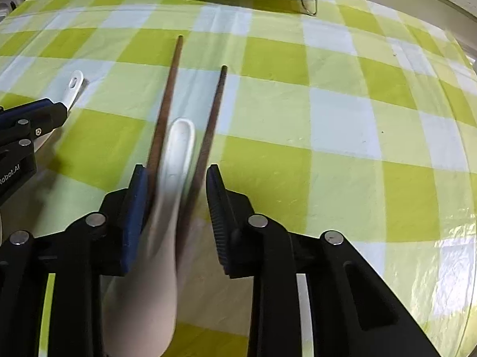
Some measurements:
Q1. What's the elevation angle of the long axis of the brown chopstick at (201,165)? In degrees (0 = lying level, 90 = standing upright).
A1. 0°

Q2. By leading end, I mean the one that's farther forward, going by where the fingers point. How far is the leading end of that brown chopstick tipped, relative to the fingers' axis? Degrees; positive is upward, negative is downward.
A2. 38

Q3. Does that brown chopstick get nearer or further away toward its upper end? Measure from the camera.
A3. further away

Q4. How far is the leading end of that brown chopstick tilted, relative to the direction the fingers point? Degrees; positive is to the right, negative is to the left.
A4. 20

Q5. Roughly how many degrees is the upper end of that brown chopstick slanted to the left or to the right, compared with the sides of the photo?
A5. right by 15°

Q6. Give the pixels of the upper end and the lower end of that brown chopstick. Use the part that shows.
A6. (225,65) and (172,262)

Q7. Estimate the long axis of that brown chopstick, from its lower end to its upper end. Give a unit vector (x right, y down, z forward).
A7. [0.16, -0.90, 0.42]

